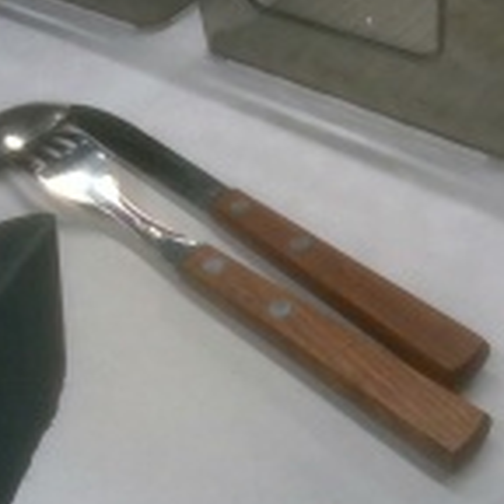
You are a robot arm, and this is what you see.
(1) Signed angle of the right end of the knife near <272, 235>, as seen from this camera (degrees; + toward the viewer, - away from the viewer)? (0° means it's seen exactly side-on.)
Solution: 41
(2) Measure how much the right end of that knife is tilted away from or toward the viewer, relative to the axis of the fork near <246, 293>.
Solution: toward by 1 degree
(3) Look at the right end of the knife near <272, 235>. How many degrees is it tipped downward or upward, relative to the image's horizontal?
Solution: down by 33 degrees
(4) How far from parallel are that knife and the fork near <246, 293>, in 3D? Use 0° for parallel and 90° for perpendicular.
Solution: 2 degrees
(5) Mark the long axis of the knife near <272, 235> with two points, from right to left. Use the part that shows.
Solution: <477, 370> and <71, 104>
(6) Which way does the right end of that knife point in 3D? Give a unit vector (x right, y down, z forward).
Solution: [0.66, 0.45, -0.60]
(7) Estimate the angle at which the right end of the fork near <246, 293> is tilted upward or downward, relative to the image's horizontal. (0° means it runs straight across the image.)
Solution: down by 35 degrees
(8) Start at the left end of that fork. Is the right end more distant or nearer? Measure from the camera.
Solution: nearer
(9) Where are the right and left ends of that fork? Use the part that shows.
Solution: <474, 451> and <28, 141>
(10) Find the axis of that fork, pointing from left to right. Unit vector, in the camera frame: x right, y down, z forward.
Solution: [0.68, 0.43, -0.59]
